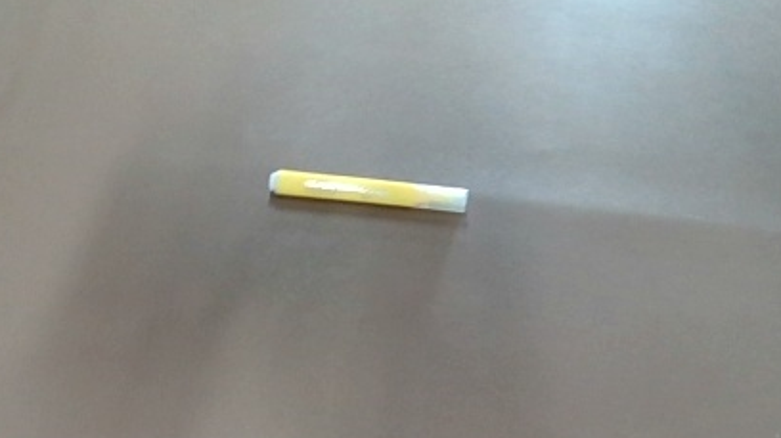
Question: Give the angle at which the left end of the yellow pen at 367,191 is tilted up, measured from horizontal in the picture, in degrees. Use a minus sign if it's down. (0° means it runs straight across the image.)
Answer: 6

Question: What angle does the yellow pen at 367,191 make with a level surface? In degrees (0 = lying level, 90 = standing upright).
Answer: 0 deg

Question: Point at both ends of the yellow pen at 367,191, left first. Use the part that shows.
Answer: 270,181 and 467,201

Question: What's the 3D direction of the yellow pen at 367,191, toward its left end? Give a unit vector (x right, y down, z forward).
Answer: (-0.99, -0.11, -0.02)

